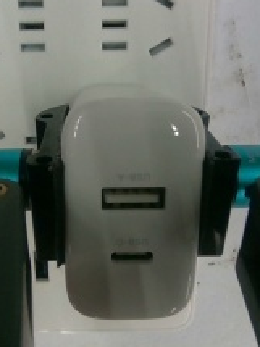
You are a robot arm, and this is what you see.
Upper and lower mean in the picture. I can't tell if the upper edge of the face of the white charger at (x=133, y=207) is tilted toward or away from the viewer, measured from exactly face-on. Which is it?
Toward the viewer.

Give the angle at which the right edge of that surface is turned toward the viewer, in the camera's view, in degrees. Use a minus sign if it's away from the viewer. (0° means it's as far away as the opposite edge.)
-6

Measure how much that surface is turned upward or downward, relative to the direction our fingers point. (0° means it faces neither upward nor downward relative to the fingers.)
4° upward.

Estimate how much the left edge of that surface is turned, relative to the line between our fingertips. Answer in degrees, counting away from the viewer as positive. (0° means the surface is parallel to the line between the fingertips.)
1

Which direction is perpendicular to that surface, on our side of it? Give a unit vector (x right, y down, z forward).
(0.09, 0.29, -0.95)

